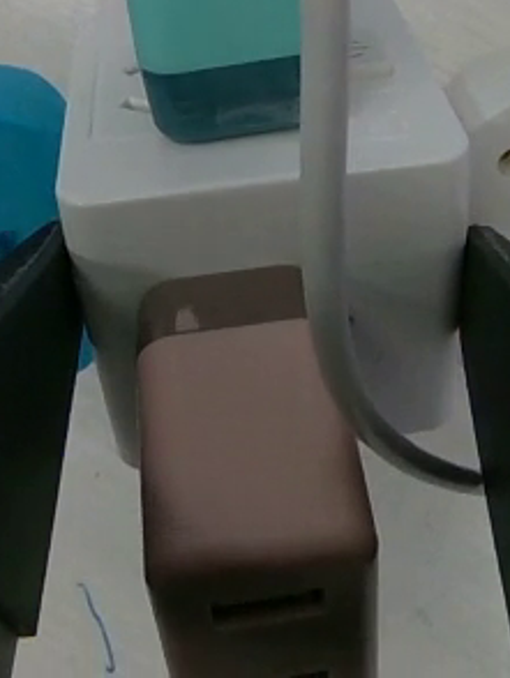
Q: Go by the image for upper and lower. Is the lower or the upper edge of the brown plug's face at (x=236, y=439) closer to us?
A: Lower
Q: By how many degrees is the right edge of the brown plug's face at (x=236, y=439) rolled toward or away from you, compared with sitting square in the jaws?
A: Toward by 8°
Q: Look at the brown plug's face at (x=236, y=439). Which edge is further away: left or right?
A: Left
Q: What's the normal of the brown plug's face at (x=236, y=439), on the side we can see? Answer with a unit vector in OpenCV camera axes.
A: [-0.16, -0.45, -0.88]
